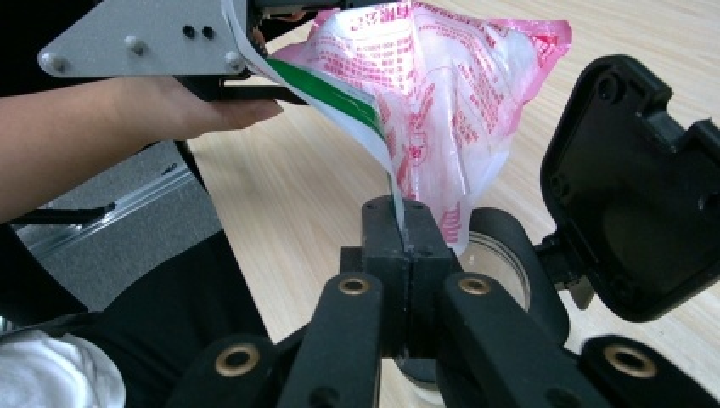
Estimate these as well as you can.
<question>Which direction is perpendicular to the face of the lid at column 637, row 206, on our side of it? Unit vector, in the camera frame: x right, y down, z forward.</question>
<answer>[-0.98, 0.17, 0.00]</answer>
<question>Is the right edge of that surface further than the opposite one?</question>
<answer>No</answer>
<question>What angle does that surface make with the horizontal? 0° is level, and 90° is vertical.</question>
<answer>84°</answer>
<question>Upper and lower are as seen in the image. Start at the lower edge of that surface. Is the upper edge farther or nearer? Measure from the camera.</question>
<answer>Nearer</answer>
